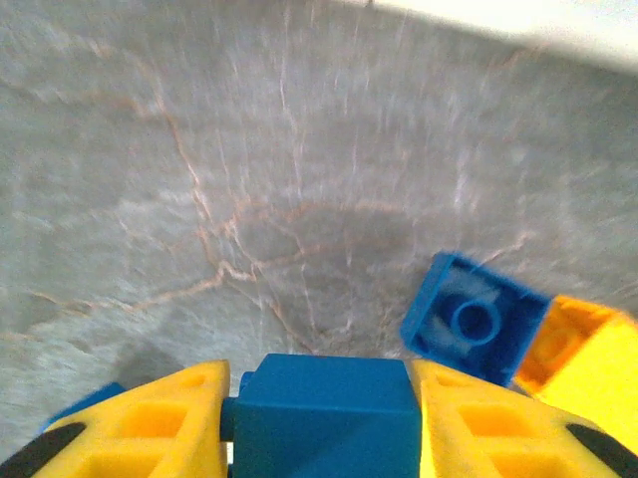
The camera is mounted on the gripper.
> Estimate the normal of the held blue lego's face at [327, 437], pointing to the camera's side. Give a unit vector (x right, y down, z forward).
[-0.04, 0.00, -1.00]
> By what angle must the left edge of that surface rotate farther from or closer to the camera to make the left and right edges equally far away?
Turn it closer to the camera by 1 deg.
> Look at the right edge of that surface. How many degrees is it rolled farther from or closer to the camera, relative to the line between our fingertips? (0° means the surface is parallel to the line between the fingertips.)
Closer by 1 deg.
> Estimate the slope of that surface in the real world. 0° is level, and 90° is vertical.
3 deg.
